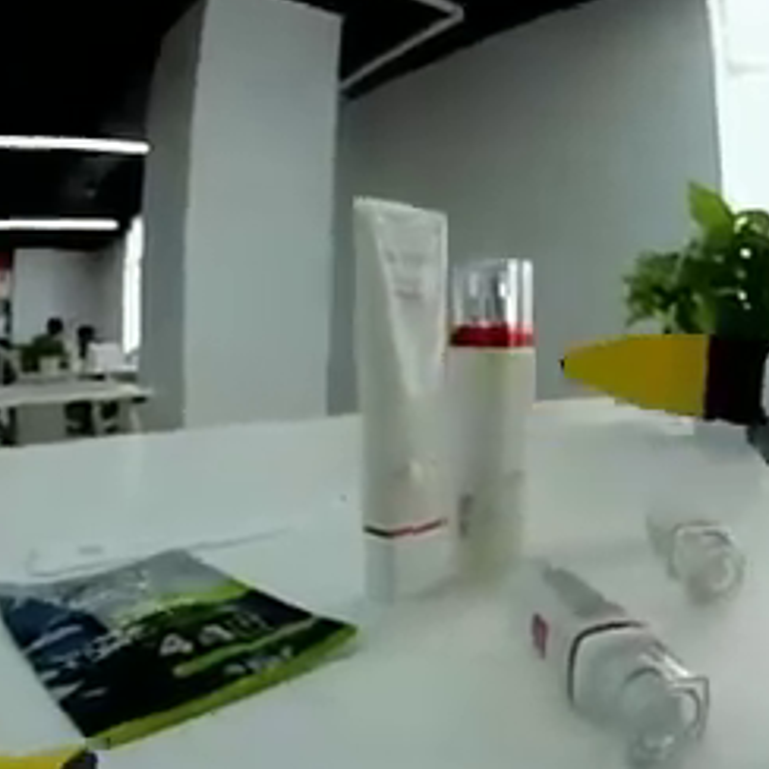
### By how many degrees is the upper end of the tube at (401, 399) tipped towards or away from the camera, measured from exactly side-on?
towards by 5 degrees

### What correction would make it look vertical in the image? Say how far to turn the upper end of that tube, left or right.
turn it right by 3 degrees

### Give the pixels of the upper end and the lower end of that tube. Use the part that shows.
(393, 198) and (412, 599)

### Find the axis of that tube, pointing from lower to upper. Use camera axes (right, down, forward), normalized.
(-0.05, -1.00, -0.05)

